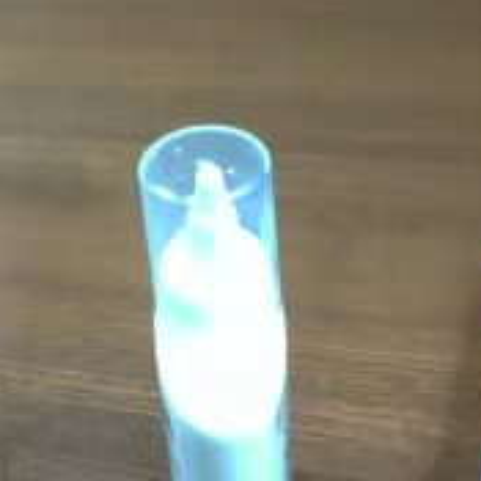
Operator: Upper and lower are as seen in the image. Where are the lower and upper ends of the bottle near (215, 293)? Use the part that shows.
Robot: (219, 479) and (210, 128)
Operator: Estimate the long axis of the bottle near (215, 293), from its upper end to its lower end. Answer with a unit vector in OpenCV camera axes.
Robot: x=0.01, y=0.94, z=0.35
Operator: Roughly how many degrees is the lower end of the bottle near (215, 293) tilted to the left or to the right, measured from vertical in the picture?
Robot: To the right by 1 degree
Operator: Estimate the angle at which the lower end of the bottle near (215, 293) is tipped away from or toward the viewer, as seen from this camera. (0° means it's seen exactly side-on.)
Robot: Away from the viewer by 24 degrees
